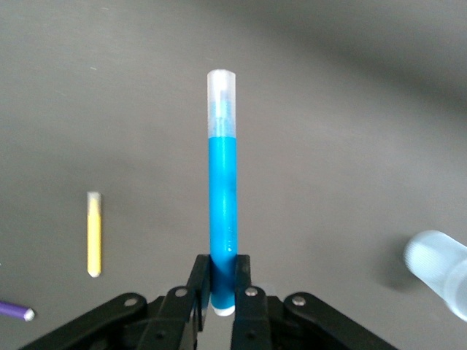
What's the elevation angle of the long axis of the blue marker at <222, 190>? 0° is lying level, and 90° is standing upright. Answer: 10°
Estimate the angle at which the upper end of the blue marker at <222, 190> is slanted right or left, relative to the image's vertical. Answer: left by 1°
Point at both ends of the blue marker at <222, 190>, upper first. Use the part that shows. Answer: <220, 70> and <224, 315>
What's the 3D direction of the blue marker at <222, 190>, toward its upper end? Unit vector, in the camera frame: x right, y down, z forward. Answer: [-0.02, -1.00, 0.02]
